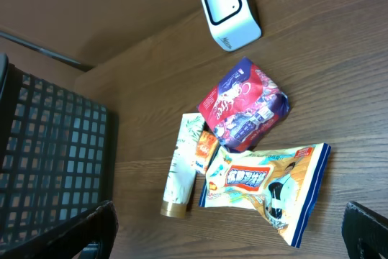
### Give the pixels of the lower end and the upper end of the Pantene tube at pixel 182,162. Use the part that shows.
171,216 and 193,112

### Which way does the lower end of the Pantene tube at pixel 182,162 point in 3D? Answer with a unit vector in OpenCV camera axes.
x=-0.19, y=0.96, z=-0.20

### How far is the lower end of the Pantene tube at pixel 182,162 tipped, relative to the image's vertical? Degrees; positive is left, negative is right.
11

